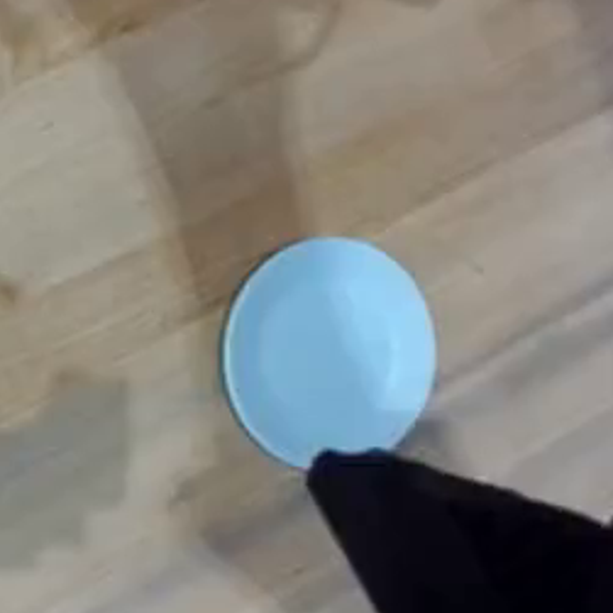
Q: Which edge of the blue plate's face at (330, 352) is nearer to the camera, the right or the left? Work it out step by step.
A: Normal (right, down, forward): [0.54, -0.08, -0.84]
Result: left
